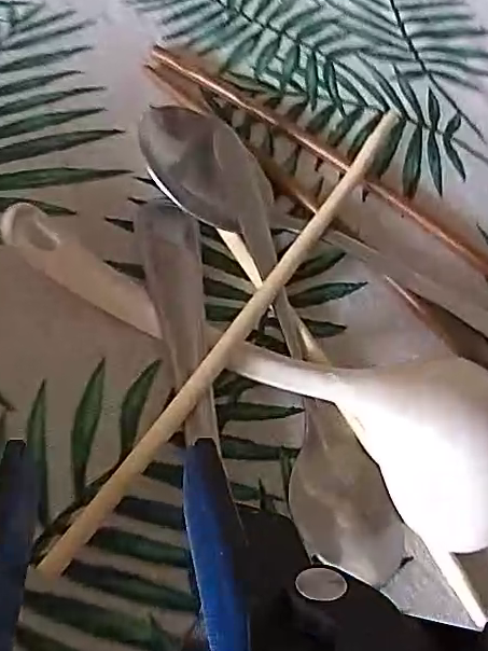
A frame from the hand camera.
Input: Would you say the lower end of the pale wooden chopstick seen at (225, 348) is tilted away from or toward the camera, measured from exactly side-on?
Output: toward
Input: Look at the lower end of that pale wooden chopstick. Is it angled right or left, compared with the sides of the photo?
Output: left
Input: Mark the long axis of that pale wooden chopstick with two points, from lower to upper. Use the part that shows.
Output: (41, 574) and (395, 114)
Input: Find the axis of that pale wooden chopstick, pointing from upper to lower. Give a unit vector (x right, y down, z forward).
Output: [-0.55, 0.72, -0.43]
